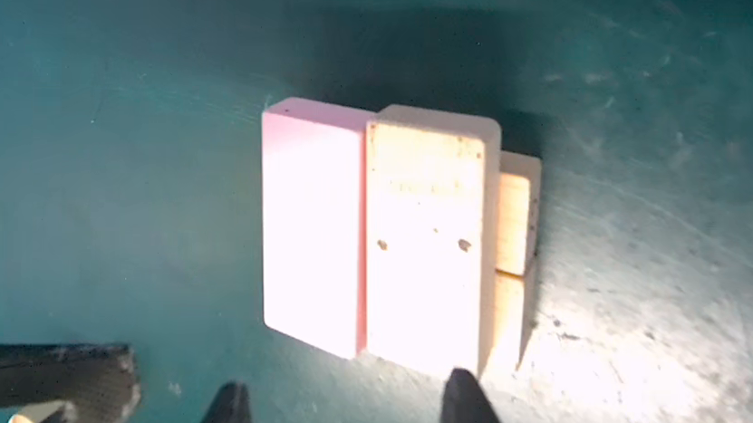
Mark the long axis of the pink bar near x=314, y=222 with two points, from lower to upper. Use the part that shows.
x=311, y=359 and x=318, y=97
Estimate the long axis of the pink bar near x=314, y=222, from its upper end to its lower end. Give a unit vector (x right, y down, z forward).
x=-0.06, y=0.90, z=0.44
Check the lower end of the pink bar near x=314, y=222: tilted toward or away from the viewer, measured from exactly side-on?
Away
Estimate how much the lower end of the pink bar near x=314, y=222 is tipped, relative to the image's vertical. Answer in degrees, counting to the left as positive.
2
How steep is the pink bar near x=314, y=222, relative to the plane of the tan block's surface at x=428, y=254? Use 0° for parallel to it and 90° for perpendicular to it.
0°
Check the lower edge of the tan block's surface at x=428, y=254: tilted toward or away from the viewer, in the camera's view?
Away
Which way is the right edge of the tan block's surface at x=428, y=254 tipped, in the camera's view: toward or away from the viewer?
Toward
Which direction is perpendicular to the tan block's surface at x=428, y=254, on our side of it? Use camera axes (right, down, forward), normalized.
x=-0.44, y=0.38, z=-0.81
